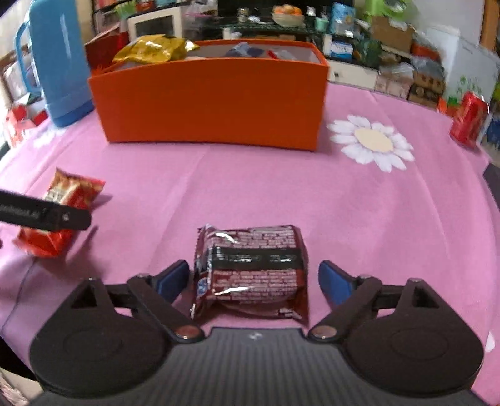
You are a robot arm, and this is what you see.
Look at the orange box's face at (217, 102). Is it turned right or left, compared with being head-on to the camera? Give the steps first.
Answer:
Normal (right, down, forward): x=-0.14, y=0.74, z=-0.66
Result: Left
